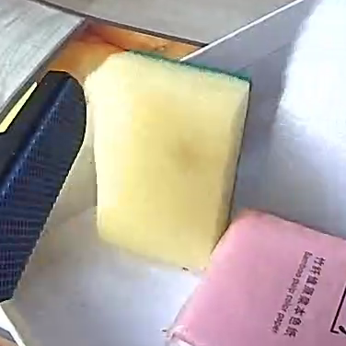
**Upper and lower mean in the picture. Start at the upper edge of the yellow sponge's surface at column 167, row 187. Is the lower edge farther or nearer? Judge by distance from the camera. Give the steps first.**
Normal (right, down, forward): x=-0.35, y=0.56, z=-0.76
Result: Farther.

